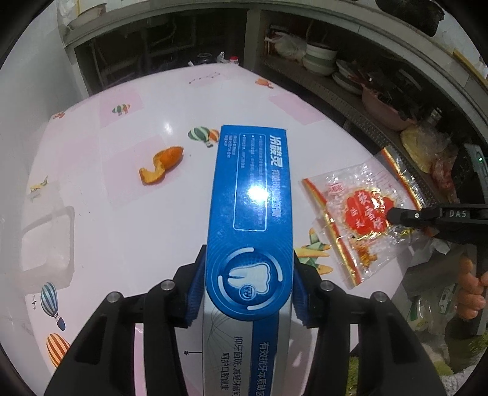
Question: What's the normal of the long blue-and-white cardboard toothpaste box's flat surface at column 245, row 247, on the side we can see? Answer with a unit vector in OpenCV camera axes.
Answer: (0.03, -0.40, -0.92)

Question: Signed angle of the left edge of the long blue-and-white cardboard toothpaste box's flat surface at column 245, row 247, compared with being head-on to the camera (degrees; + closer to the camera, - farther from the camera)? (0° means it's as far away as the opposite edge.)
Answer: 2

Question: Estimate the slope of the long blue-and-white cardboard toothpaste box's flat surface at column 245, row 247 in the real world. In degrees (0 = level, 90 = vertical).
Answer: 8°

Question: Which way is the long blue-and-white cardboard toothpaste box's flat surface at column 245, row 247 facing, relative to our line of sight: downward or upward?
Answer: upward

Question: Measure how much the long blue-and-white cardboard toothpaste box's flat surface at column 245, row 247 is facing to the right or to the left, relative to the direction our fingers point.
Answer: to the right by 1°

